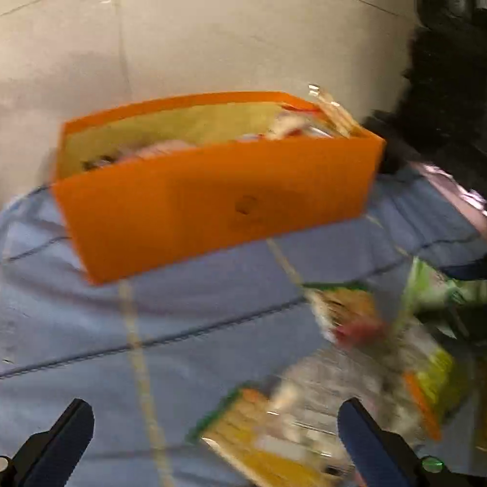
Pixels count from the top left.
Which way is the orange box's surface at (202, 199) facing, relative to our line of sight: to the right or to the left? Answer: to the right
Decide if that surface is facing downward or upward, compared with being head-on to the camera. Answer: downward
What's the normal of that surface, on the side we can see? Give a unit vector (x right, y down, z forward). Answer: x=0.43, y=0.62, z=-0.65
